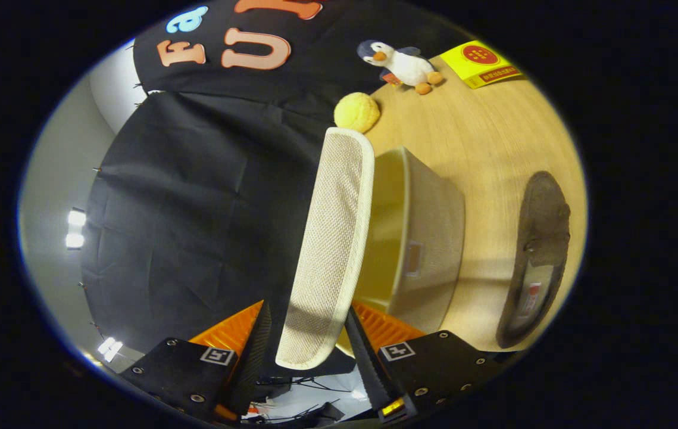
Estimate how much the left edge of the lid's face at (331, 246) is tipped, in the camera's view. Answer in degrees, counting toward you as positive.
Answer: -8
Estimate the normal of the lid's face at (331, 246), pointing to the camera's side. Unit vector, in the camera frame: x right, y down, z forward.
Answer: (-0.11, -0.18, -0.98)
